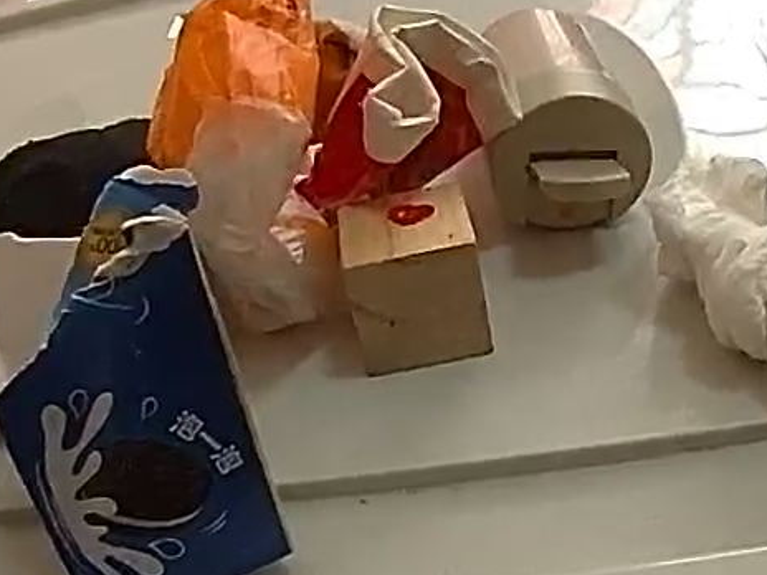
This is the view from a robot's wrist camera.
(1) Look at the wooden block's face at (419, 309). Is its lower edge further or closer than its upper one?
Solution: further
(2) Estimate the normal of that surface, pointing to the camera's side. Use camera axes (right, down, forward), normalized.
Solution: (0.07, 0.51, -0.86)
